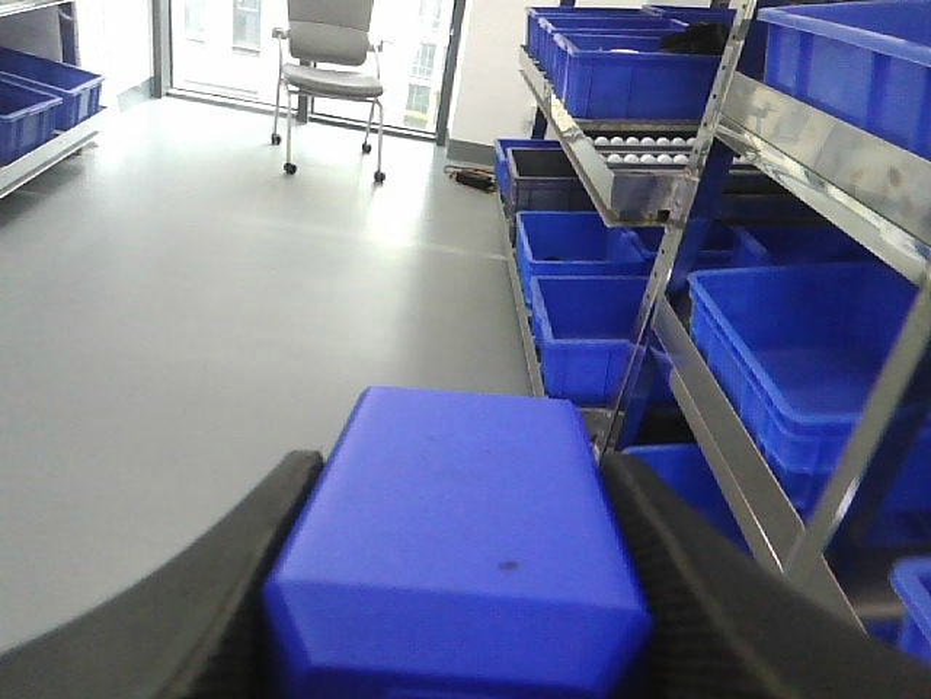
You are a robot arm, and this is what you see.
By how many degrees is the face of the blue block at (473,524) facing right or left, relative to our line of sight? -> right by 7 degrees
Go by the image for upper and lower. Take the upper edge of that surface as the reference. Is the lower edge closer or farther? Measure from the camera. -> closer
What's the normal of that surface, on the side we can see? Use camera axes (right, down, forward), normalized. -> (0.07, -0.92, -0.38)
